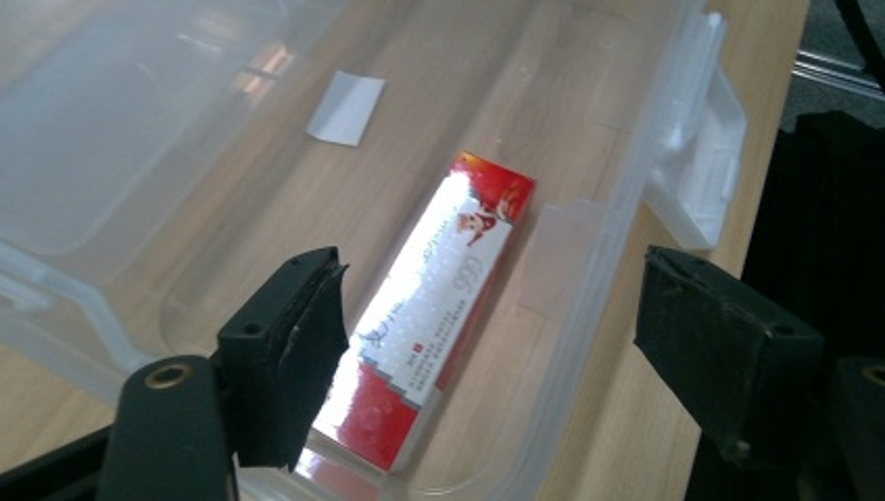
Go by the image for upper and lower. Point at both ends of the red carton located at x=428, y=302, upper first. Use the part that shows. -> x=498, y=162 and x=353, y=453
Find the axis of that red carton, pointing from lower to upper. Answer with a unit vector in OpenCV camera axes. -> x=0.42, y=-0.82, z=0.38
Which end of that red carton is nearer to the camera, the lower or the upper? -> The lower end.
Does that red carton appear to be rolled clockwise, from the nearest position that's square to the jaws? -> Yes.
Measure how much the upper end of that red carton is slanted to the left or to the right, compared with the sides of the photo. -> To the right by 27°.
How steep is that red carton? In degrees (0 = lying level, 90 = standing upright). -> 0°.
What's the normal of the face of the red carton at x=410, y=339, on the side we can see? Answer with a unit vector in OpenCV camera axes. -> x=-0.02, y=-0.42, z=-0.91
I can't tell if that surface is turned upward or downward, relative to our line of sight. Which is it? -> Upward.
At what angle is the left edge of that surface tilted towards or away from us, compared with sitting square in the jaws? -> Away from us by 1°.
